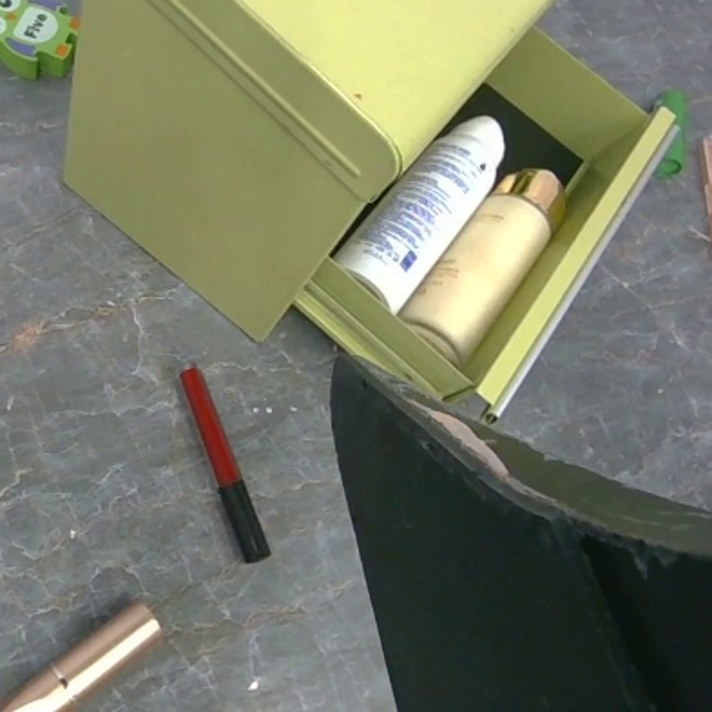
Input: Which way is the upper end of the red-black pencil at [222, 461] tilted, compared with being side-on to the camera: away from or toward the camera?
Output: away
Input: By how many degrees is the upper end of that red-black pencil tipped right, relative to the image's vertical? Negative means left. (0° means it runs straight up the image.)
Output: -20
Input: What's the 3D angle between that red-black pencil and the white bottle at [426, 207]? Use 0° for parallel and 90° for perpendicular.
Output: 58 degrees
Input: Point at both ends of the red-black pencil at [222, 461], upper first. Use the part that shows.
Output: [188, 367] and [258, 561]
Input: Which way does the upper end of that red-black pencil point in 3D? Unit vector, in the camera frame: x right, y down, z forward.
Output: [-0.38, -0.90, 0.21]
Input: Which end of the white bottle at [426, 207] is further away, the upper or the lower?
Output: upper
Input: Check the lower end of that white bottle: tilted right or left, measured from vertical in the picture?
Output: left
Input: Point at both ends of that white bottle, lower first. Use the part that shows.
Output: [361, 289] and [495, 119]
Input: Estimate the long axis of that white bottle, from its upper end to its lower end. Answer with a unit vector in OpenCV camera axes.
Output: [-0.50, 0.68, -0.54]
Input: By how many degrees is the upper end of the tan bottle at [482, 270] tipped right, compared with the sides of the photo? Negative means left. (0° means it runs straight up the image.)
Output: 36
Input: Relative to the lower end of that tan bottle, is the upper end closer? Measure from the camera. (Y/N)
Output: N
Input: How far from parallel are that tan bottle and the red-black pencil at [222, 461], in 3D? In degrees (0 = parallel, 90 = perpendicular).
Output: 58 degrees
